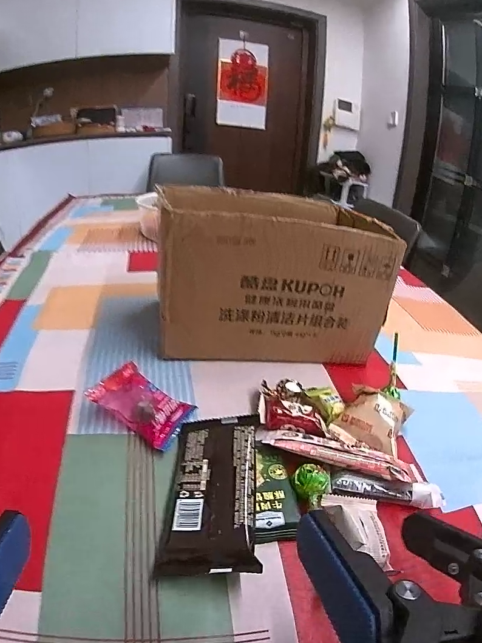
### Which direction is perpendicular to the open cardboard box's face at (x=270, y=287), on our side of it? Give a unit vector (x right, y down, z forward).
x=0.19, y=0.50, z=-0.84

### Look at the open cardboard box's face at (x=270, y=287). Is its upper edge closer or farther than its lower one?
Closer

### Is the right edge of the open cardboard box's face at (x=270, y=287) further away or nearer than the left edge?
Further away

